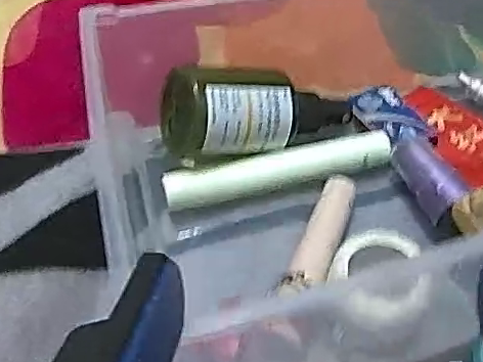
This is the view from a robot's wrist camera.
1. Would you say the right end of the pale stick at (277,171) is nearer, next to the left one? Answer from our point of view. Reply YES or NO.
NO
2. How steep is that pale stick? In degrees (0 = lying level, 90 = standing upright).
2 degrees
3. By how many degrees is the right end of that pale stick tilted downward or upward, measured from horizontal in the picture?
14 degrees upward
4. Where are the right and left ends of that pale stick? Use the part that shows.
(390,143) and (165,198)
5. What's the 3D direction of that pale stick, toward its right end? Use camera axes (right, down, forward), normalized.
x=0.94, y=-0.23, z=0.24
